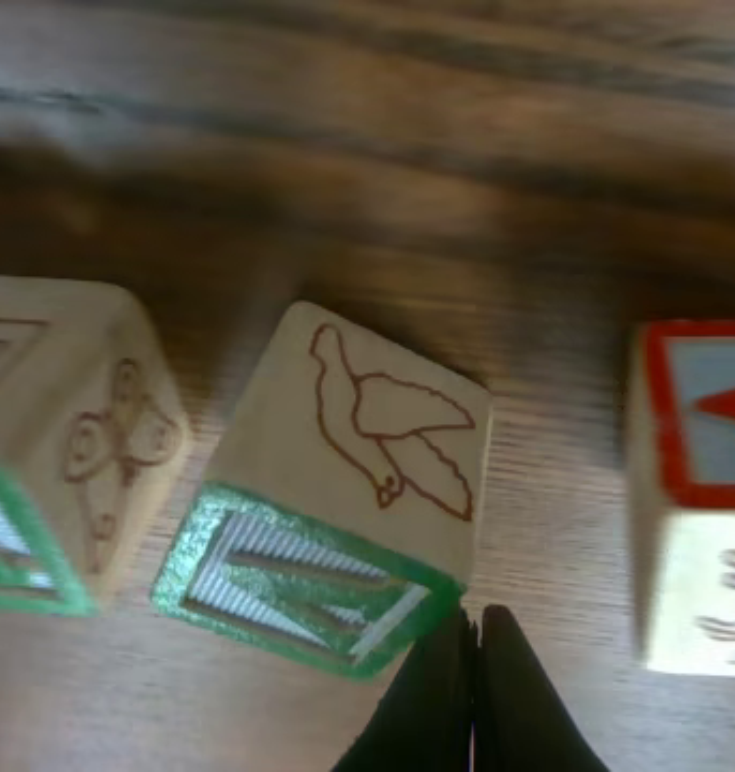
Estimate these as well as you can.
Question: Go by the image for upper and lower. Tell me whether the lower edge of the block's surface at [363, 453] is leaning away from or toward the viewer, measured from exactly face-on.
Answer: Toward

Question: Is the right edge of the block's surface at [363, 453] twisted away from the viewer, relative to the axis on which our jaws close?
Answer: Yes

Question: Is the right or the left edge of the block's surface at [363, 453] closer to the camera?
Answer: Left

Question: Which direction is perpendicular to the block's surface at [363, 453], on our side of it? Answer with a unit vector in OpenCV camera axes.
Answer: [0.29, -0.53, -0.80]

